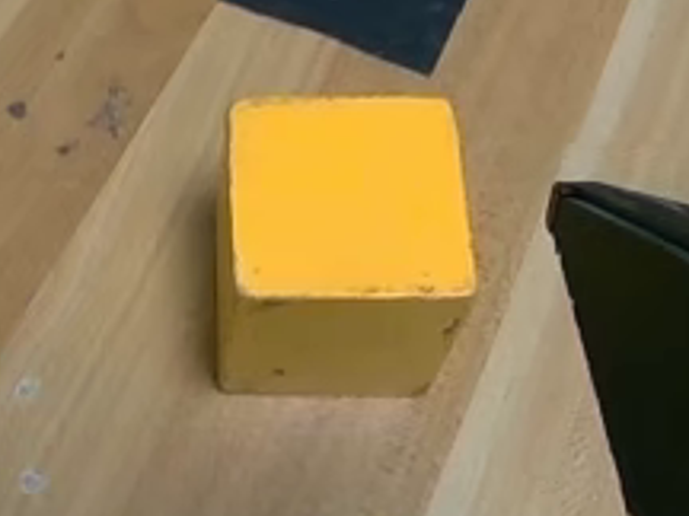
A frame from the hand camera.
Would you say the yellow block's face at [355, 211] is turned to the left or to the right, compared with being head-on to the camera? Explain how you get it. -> Normal (right, down, forward): x=0.15, y=-0.48, z=-0.86
Result: right
